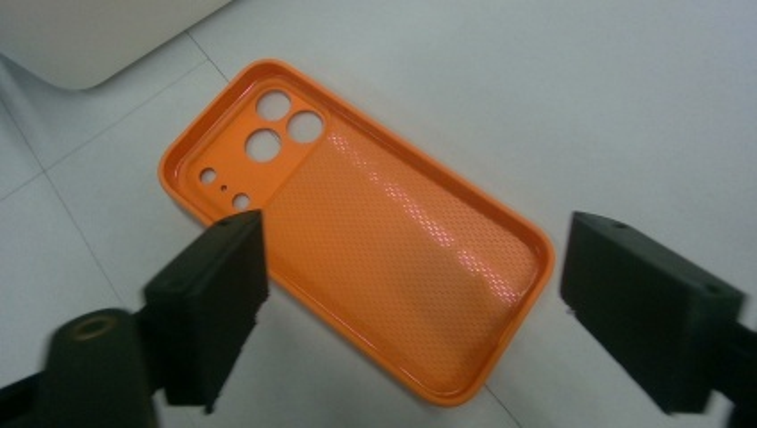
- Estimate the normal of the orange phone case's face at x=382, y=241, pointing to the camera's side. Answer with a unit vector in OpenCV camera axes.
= [-0.05, -0.28, -0.96]
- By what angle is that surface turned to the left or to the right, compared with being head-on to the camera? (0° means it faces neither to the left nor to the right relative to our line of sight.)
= Left by 2 deg
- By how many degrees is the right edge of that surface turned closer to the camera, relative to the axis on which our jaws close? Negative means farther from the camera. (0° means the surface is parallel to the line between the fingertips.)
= 3
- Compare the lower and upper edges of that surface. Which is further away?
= Upper
